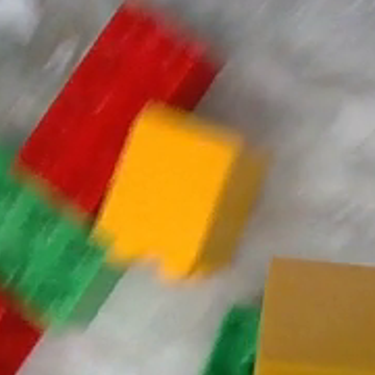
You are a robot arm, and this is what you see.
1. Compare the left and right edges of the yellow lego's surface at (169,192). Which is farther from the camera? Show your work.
Normal (right, down, forward): x=-0.36, y=-0.09, z=-0.93
Result: The left edge.
